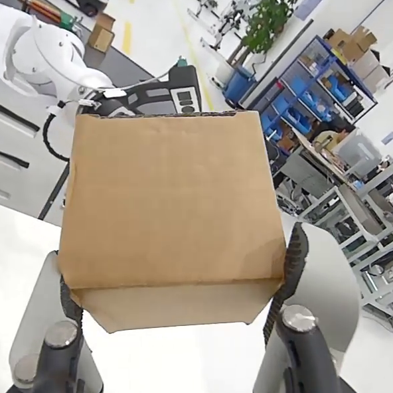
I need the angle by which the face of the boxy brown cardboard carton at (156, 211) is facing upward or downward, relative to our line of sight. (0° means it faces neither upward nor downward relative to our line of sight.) Upward by 29°.
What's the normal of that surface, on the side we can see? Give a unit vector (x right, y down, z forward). (0.04, -0.53, -0.85)
